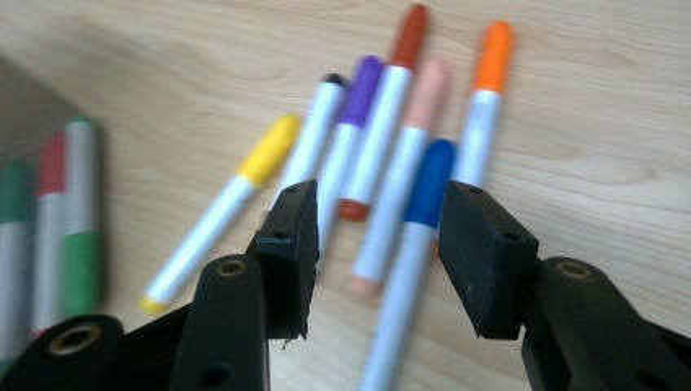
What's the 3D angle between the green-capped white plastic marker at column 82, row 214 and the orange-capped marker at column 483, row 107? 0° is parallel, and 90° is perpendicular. 33 deg
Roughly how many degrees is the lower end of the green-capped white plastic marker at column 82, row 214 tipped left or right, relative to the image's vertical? 0 deg
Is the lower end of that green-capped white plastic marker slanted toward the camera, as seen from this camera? yes
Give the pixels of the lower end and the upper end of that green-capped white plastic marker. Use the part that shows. column 81, row 314 and column 82, row 116
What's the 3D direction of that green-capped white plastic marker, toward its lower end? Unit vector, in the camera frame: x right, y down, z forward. [0.26, 0.90, -0.36]
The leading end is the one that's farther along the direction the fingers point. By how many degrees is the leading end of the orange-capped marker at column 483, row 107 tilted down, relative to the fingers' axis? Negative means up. -59
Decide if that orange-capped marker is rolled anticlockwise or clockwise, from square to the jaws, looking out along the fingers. clockwise
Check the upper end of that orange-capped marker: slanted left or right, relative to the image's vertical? right
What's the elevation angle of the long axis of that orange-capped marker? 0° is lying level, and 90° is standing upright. 1 deg
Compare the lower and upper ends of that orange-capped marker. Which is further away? the upper end
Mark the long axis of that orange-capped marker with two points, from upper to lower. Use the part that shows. column 501, row 21 and column 466, row 184
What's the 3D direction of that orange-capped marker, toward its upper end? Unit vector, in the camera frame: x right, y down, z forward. [0.28, -0.94, 0.21]
